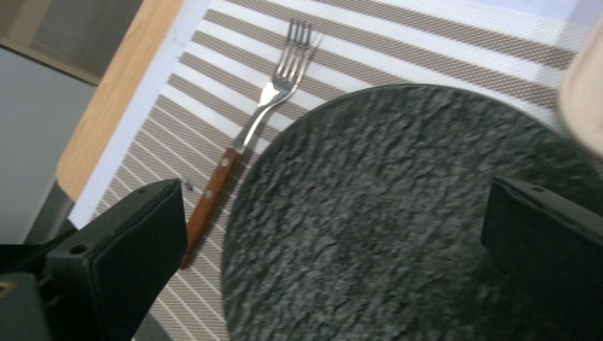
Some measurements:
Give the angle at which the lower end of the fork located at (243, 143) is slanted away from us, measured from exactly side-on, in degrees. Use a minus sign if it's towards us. -3
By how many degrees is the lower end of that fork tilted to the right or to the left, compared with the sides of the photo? Left by 31°.
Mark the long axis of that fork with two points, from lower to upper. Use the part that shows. (171, 263) and (314, 27)
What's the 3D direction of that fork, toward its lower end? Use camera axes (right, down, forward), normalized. x=-0.50, y=0.86, z=-0.07
